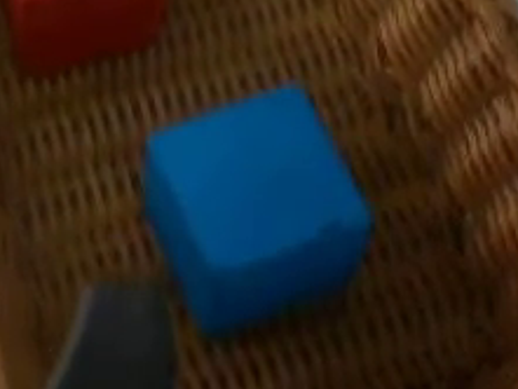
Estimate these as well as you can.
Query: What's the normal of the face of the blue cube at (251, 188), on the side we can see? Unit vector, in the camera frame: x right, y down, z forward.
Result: [0.11, -0.43, -0.90]
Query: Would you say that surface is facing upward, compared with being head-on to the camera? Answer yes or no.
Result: yes
